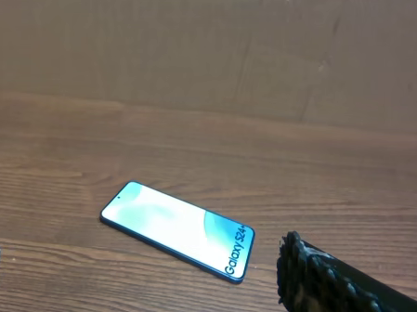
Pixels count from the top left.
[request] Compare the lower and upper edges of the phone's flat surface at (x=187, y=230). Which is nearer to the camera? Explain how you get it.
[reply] Normal (right, down, forward): x=0.19, y=-0.82, z=-0.54
Result: The lower edge.
